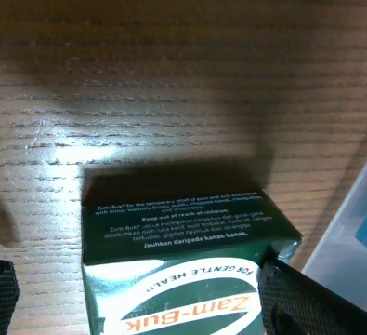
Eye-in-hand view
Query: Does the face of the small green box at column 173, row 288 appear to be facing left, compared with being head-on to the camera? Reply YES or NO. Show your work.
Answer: Normal (right, down, forward): x=0.31, y=0.44, z=-0.84
Result: NO
